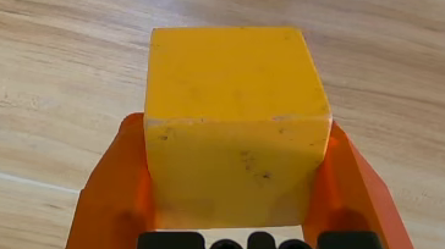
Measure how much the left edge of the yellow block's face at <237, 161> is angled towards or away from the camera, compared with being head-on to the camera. towards by 7°
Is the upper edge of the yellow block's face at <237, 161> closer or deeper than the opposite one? closer
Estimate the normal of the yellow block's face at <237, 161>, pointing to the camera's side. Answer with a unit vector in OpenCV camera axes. x=0.06, y=0.64, z=-0.76
